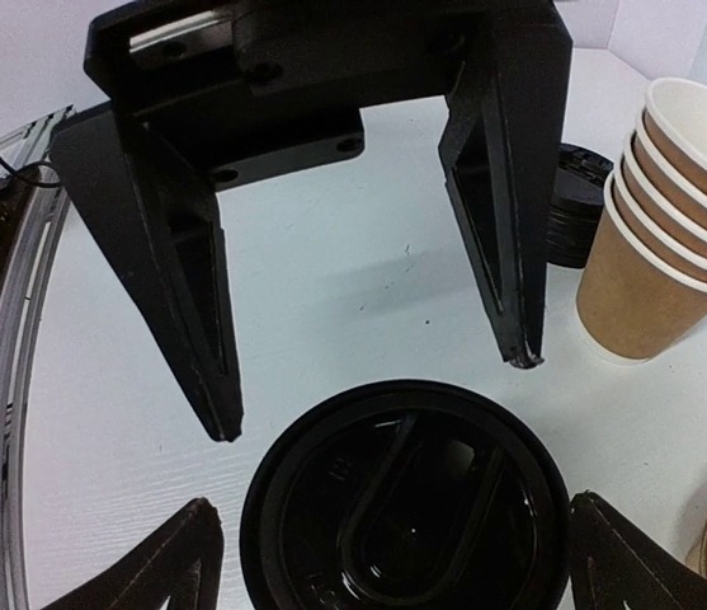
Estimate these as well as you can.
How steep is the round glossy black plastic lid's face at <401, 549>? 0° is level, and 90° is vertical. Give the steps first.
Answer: Normal (right, down, forward): (-0.05, -0.60, -0.80)
Up: (-0.07, -0.58, -0.81)
Result: 2°
